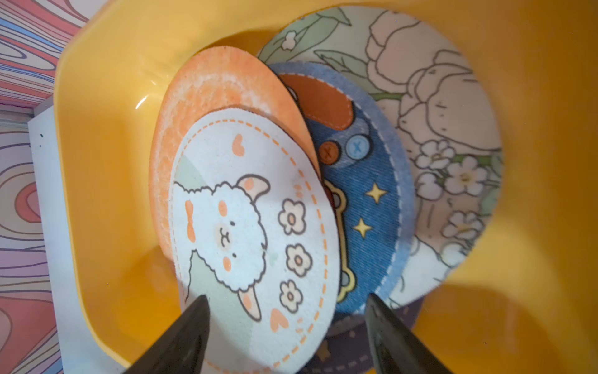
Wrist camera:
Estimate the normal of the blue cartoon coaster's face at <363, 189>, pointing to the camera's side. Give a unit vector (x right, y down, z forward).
(-0.41, 0.08, -0.91)
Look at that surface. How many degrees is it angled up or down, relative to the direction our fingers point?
21° up
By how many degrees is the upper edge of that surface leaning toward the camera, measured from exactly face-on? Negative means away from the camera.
5
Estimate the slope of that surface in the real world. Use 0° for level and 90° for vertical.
2°
